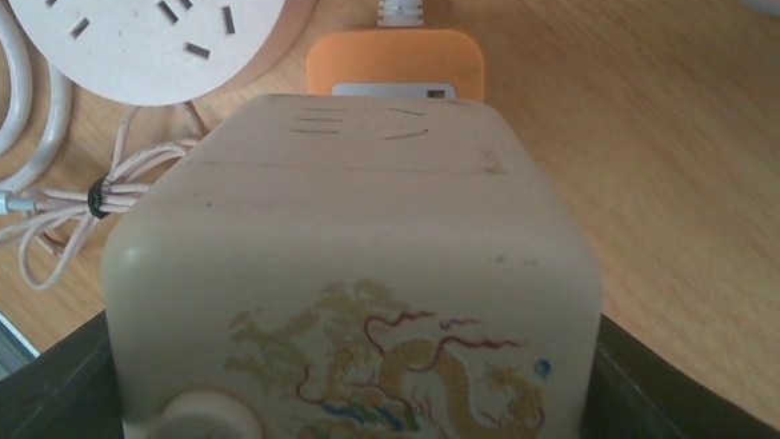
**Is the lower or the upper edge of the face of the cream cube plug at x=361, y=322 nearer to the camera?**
Upper.

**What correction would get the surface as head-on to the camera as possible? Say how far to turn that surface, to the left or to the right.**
Turn it 3° right.

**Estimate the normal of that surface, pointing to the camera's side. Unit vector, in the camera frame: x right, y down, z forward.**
x=0.00, y=0.38, z=-0.92

